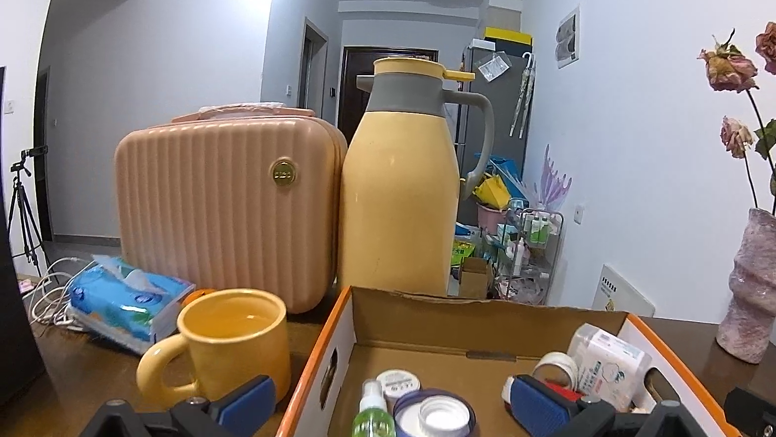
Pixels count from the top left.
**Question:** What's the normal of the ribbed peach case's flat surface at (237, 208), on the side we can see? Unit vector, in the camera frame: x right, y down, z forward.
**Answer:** [-0.05, 0.21, -0.98]

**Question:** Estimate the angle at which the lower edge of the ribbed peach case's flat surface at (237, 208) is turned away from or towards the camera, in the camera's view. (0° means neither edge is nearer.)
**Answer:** 12° away

